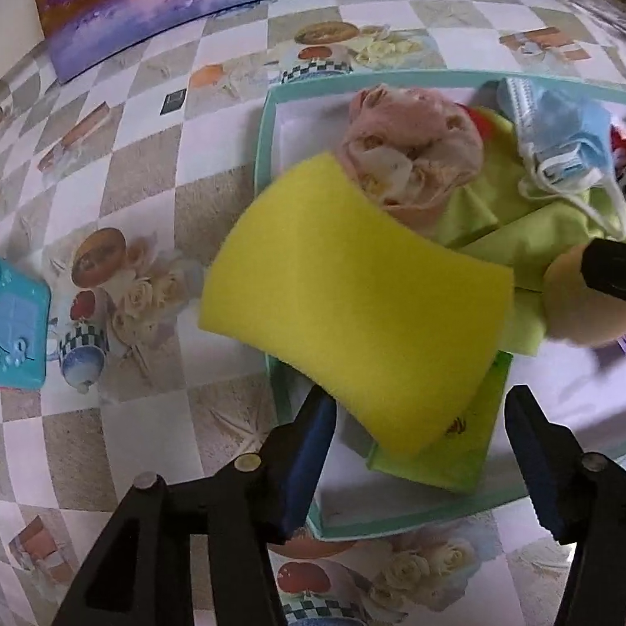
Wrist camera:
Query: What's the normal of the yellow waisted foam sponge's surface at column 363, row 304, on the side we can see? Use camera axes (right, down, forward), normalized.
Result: x=-0.09, y=-0.19, z=-0.98
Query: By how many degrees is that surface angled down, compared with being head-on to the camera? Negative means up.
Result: -12
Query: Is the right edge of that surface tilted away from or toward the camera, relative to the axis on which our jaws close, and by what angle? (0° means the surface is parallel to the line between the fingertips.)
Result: 10 degrees away from the camera
